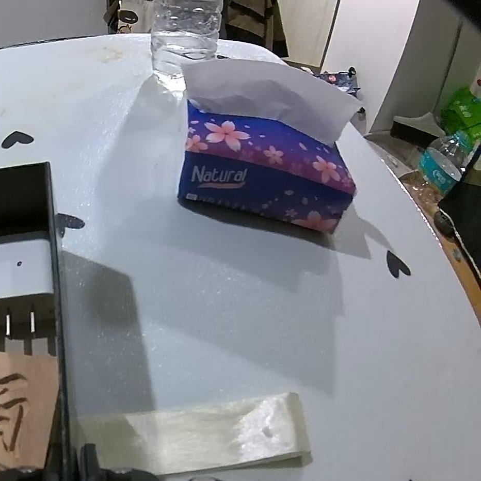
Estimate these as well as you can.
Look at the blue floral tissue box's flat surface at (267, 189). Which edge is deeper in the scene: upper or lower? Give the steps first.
Normal (right, down, forward): (0.02, 0.71, -0.70)
Result: lower

